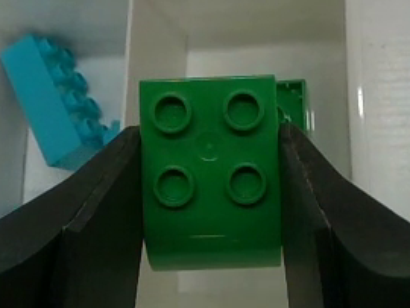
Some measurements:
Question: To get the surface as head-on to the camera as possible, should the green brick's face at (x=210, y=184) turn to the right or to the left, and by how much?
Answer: turn it 2° to the right

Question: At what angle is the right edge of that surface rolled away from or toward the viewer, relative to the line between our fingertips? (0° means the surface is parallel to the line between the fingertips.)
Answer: 1° away from the viewer

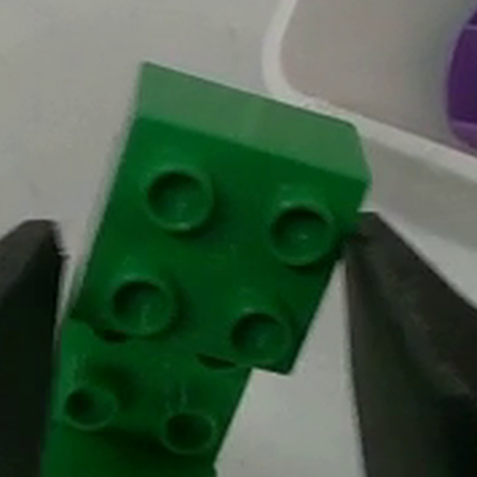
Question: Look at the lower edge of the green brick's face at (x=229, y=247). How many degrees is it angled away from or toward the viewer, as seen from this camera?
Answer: 27° away from the viewer

